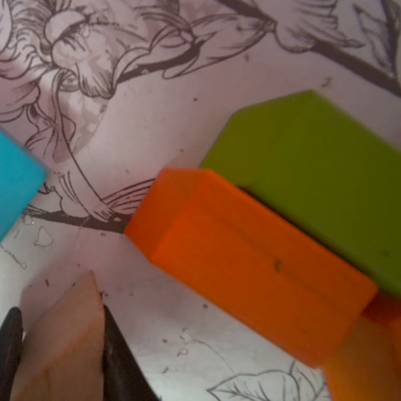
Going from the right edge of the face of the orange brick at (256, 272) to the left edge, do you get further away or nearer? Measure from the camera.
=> nearer
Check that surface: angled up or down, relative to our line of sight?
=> down
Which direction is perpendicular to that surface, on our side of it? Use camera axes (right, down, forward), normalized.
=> x=0.50, y=0.14, z=-0.85
